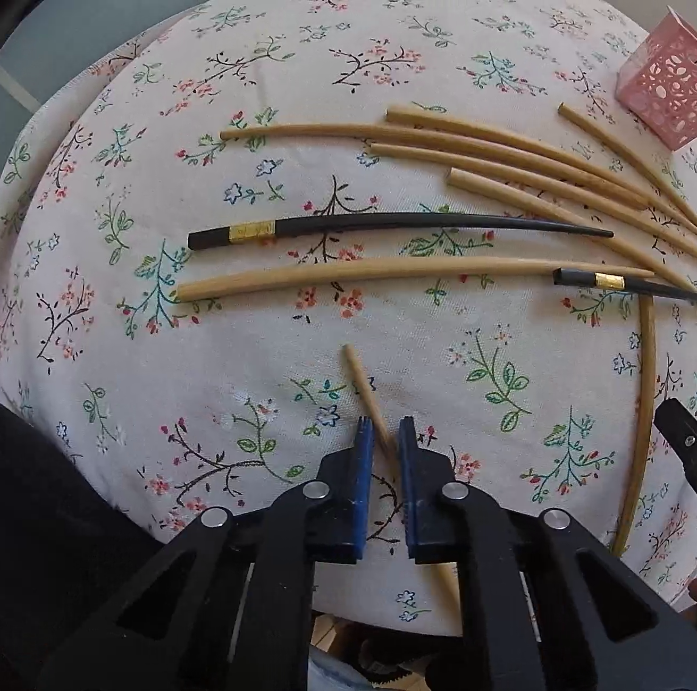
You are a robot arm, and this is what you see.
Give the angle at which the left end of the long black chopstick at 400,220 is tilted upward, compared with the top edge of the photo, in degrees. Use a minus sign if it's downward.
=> -1
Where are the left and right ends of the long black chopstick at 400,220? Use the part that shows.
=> 187,243 and 613,235
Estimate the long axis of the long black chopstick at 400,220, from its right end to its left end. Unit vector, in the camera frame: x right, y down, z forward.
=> [-1.00, 0.07, 0.03]
